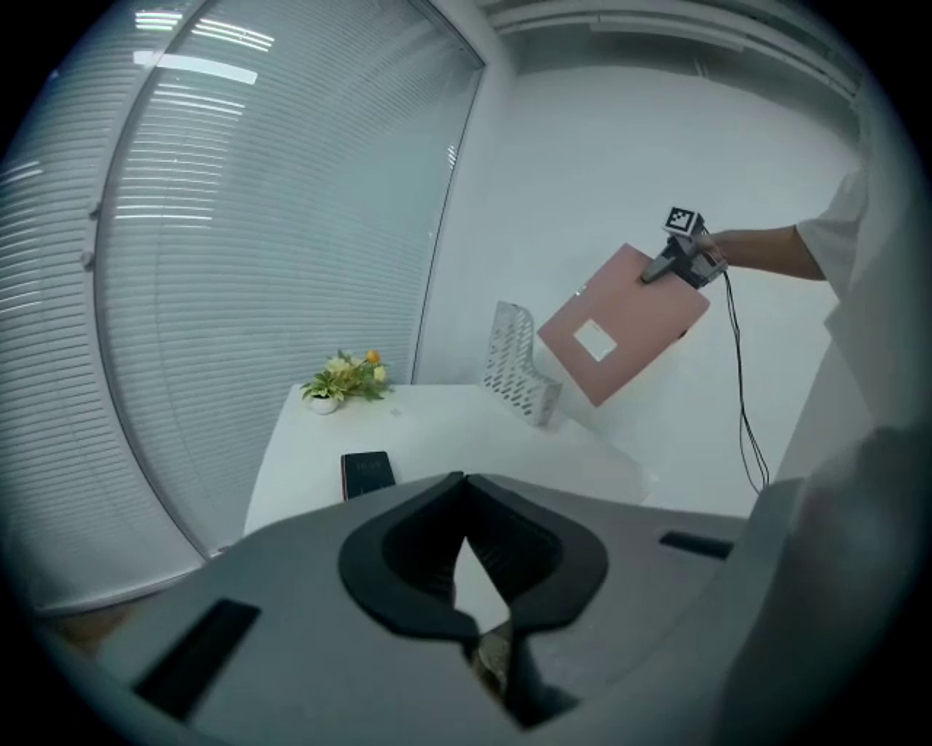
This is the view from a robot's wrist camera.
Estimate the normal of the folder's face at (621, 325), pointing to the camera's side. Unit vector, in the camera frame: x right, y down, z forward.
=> (-0.70, -0.12, -0.70)
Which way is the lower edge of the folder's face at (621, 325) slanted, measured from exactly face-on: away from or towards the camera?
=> Towards the camera
